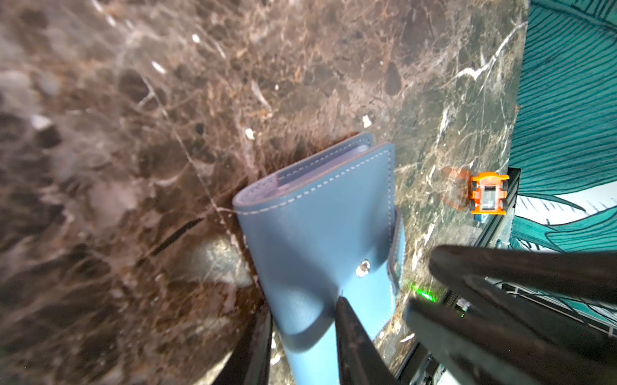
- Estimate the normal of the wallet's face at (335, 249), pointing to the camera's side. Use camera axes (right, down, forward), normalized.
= x=0.62, y=0.25, z=-0.75
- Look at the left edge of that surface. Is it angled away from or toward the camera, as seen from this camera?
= Toward
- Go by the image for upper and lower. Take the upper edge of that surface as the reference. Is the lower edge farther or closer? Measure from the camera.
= Farther
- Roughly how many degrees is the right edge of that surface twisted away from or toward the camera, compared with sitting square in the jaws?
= 36 degrees away
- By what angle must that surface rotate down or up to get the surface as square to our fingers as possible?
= Turn it 10 degrees down
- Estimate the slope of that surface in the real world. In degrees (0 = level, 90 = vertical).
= 2 degrees
